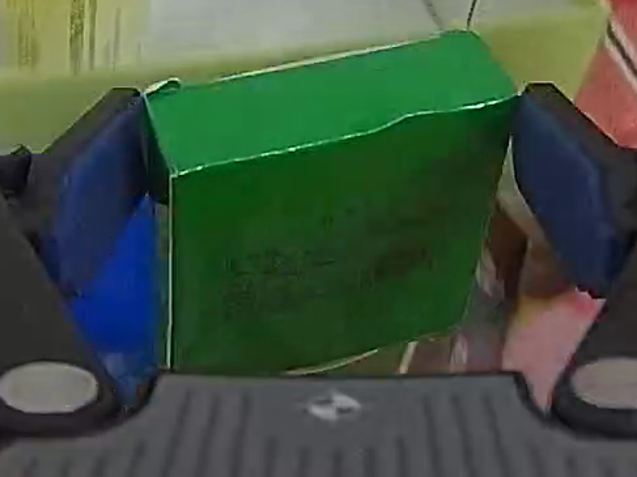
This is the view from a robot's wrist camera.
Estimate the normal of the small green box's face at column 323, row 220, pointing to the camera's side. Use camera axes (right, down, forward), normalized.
(0.34, 0.64, -0.69)
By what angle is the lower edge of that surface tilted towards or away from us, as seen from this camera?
42 degrees away from us
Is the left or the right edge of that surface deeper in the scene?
the right edge
